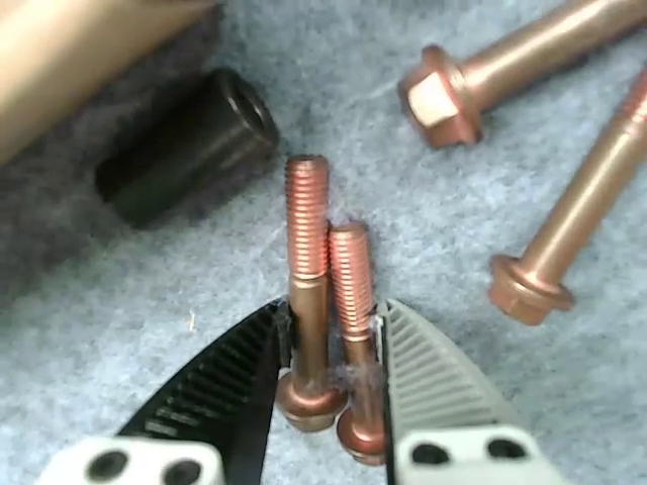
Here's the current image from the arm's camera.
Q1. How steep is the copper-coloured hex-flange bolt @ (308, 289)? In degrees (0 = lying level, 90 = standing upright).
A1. 8°

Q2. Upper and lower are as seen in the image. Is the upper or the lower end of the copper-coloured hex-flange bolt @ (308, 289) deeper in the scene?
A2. the lower end

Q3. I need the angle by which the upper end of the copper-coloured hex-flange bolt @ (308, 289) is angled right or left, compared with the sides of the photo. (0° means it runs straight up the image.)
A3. left by 2°

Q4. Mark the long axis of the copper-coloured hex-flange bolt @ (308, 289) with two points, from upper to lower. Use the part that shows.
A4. (304, 156) and (312, 431)

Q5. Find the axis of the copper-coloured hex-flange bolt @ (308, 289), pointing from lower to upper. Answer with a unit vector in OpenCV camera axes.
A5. (-0.01, -0.95, -0.32)

